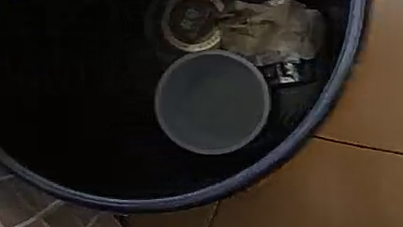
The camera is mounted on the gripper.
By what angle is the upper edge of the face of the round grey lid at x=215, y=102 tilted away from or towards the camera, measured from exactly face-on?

Away by 4°.

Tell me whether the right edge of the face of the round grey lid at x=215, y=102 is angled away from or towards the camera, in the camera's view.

Towards.

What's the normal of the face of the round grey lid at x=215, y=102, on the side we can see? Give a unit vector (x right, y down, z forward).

[-0.24, -0.05, -0.97]

